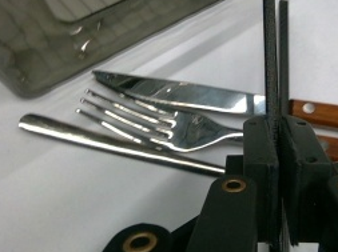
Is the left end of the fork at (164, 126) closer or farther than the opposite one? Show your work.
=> Ends: left (76, 111); right (241, 140)
Axis, right to left (right, down, forward): [-0.93, -0.17, 0.31]
Result: Farther
